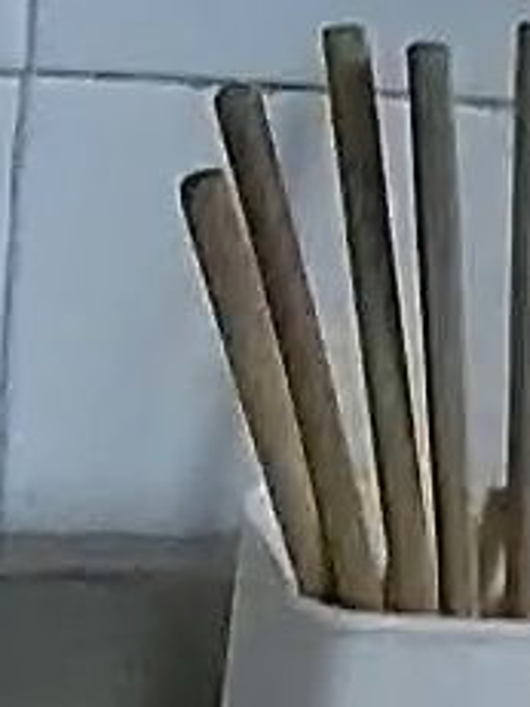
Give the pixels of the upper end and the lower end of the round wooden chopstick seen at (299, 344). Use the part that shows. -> (234, 81) and (364, 606)
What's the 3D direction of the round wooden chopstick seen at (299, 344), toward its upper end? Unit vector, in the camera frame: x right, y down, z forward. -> x=-0.22, y=-0.84, z=-0.50
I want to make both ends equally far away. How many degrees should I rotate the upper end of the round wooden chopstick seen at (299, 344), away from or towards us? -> turn it away from us by 30°
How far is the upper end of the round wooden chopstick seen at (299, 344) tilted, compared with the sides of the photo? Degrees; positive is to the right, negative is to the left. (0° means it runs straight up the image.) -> -14
